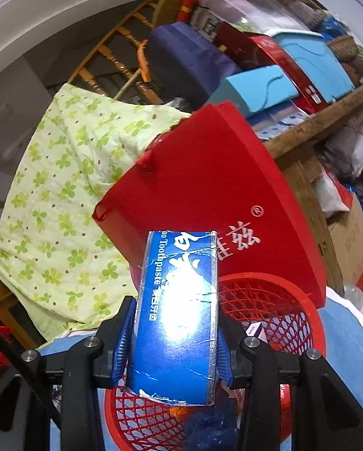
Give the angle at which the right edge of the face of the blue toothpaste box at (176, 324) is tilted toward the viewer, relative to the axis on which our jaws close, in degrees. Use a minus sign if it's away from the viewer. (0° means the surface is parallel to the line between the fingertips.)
7

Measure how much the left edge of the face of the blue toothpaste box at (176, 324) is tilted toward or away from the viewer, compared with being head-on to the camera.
Away by 4 deg.

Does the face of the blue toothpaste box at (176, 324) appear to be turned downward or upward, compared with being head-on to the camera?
Up.

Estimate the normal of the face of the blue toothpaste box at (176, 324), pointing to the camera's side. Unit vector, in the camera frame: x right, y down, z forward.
[-0.06, -0.61, -0.79]

